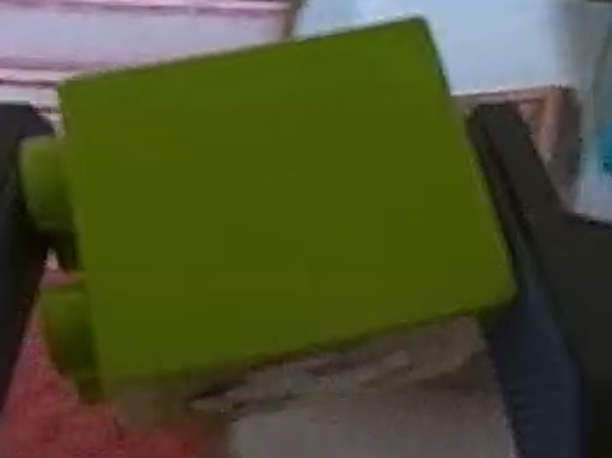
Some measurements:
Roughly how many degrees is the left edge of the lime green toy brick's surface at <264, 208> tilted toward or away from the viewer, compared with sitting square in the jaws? away from the viewer by 1°
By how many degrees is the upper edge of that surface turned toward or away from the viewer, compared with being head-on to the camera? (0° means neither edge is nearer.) away from the viewer by 21°
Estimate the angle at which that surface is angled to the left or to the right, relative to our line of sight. to the right by 1°
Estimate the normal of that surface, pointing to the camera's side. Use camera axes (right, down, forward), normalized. (0.05, -0.34, -0.94)
